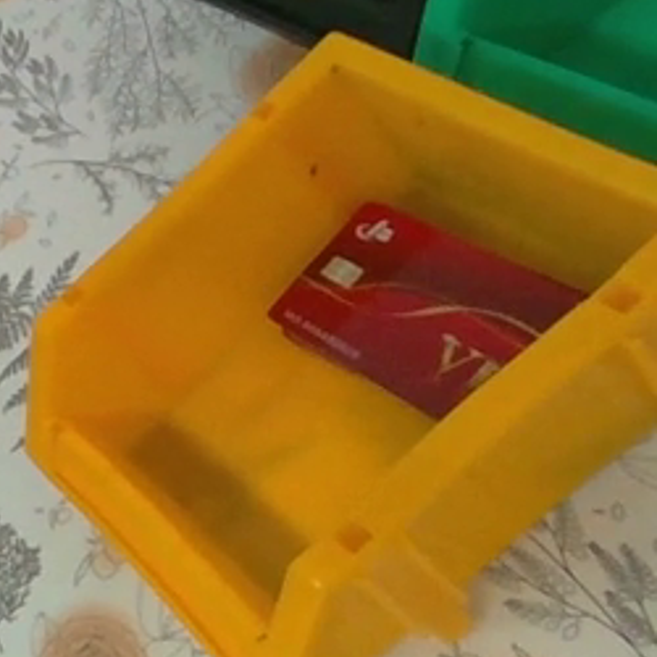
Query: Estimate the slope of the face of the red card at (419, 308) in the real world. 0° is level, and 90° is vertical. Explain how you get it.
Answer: Normal (right, down, forward): (-0.28, -0.40, -0.87)
Up: (-0.31, -0.41, -0.86)
Result: 2°
